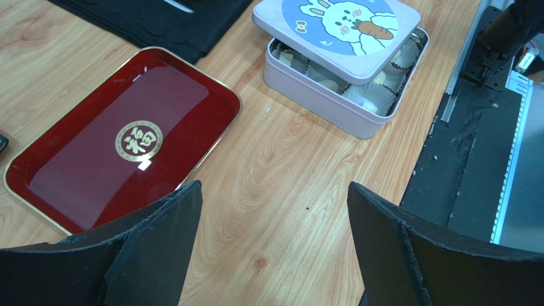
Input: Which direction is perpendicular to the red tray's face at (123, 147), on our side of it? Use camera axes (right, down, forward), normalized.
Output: [0.11, -0.38, -0.92]
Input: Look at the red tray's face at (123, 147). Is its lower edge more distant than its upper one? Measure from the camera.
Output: Nope.
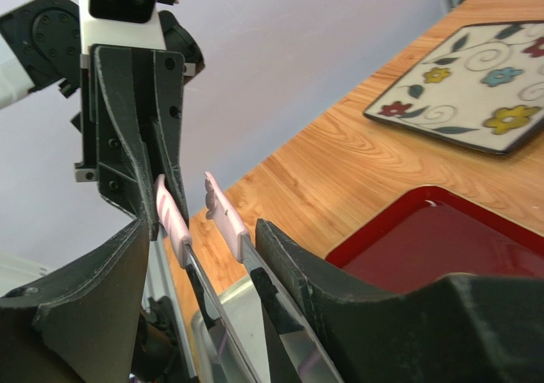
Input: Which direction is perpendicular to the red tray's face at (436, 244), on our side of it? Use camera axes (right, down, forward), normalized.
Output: [-0.47, -0.64, -0.61]
